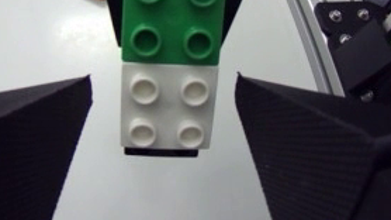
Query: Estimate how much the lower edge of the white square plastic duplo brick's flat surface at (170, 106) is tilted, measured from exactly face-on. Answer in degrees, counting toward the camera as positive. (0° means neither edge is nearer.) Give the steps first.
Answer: Normal (right, down, forward): (0.16, 0.37, -0.92)
Result: -21
